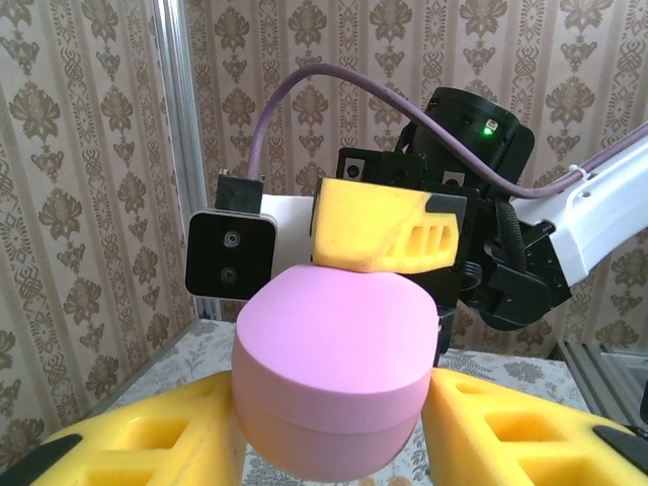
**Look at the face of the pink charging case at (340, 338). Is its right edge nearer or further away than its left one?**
further away

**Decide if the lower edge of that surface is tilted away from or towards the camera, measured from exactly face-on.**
towards the camera

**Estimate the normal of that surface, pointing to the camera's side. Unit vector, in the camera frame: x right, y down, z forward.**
(0.13, -0.91, -0.40)

